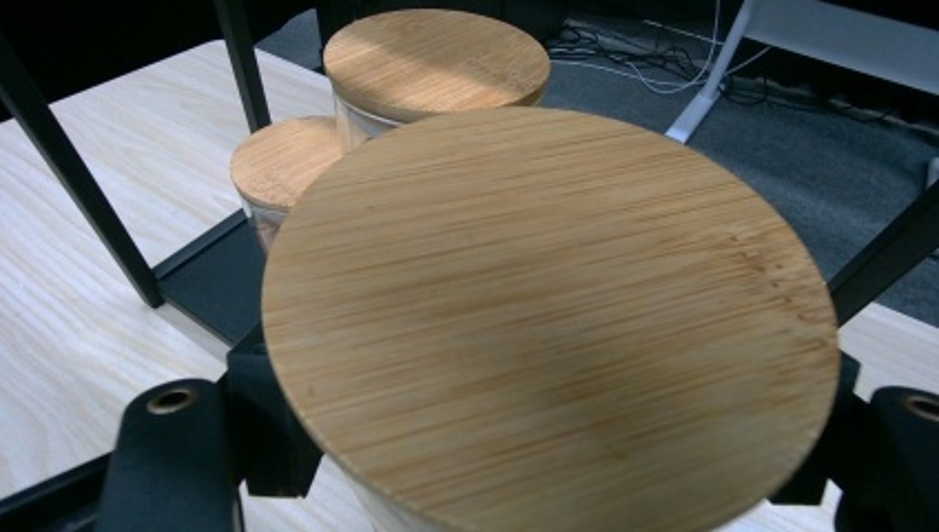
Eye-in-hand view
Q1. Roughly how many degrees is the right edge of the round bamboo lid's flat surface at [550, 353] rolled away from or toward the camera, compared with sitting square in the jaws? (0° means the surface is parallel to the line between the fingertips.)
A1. 2 degrees away

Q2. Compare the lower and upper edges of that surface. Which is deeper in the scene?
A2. upper

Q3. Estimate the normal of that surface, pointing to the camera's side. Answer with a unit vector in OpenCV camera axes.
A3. [0.04, -0.62, -0.79]

